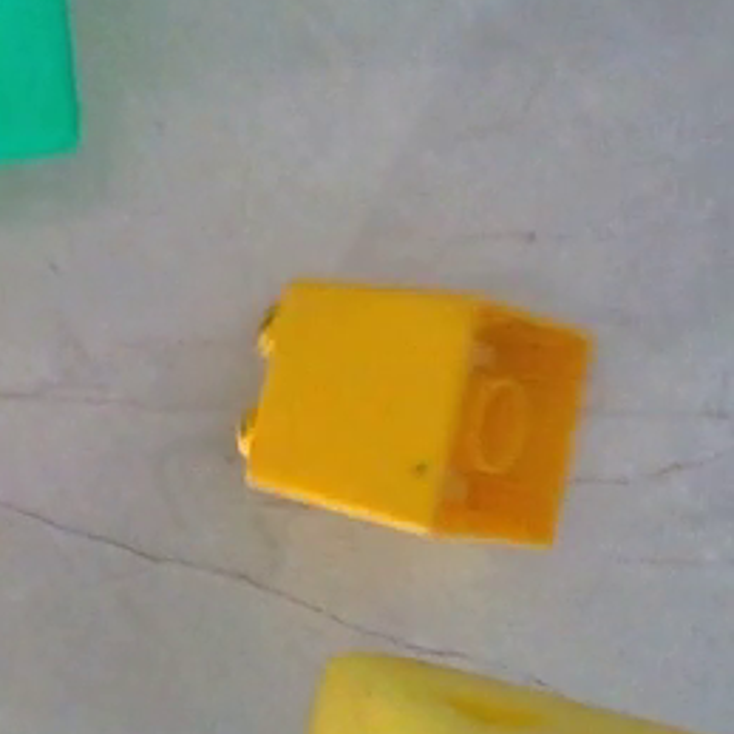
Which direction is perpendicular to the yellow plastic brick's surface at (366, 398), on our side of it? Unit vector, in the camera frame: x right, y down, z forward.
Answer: [-0.41, -0.17, -0.90]
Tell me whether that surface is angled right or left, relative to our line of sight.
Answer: left
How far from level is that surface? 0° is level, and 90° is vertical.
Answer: 33°
